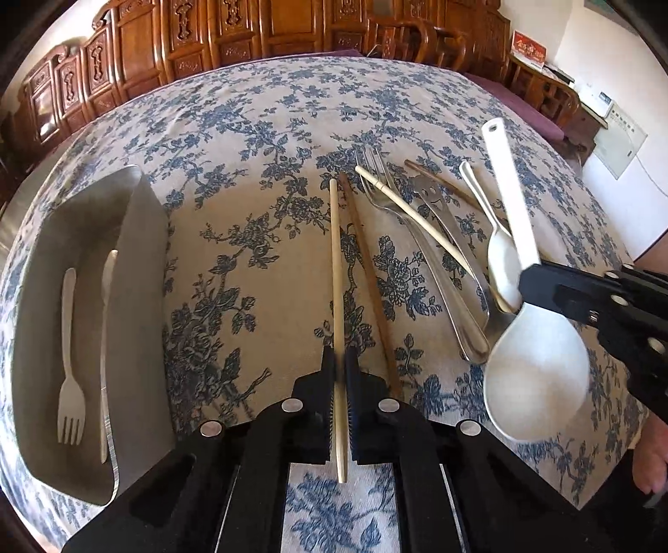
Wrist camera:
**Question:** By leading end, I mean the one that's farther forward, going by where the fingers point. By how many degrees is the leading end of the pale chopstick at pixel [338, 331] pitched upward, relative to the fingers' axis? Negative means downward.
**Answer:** 47

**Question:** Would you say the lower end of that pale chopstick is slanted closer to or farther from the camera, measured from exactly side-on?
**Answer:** closer to the camera

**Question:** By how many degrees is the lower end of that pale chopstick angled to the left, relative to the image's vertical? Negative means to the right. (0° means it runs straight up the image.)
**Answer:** -2

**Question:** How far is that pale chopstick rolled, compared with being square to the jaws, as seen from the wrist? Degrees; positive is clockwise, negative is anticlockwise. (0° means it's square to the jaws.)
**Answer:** -2

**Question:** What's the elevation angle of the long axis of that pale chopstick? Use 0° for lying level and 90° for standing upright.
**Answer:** 1°

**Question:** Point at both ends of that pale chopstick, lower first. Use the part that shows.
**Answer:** [343, 483] and [334, 178]

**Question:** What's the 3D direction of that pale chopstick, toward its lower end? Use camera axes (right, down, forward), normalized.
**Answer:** (0.02, 0.87, -0.50)

